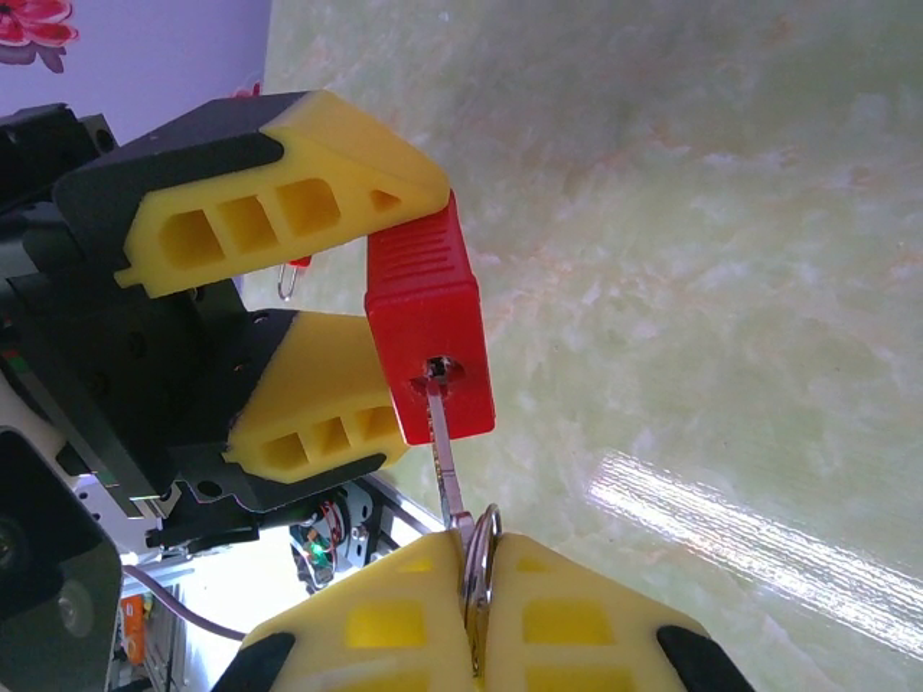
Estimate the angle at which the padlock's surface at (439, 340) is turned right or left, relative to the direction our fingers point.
Right by 6 deg
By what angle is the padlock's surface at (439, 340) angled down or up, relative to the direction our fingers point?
Down by 15 deg
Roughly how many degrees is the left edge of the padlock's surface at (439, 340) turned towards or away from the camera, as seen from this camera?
Towards the camera by 5 deg
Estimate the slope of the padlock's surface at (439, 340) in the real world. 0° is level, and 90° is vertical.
63 deg
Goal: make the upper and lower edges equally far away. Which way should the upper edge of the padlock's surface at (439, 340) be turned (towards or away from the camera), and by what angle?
Turn it away from the camera by 39 deg
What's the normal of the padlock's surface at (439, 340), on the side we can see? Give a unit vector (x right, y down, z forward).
(0.10, 0.63, -0.77)
